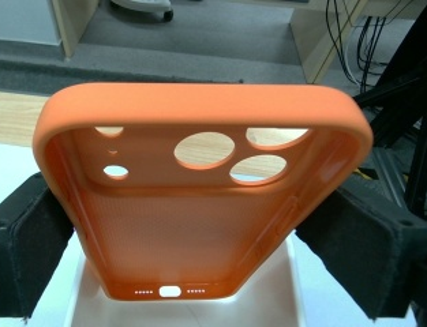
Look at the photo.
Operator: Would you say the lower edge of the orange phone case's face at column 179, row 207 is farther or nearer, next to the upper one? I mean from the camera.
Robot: Farther
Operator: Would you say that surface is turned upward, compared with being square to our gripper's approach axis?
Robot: No
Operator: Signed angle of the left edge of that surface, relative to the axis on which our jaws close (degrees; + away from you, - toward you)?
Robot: -1
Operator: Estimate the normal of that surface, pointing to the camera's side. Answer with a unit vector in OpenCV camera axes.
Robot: x=0.13, y=0.76, z=-0.64
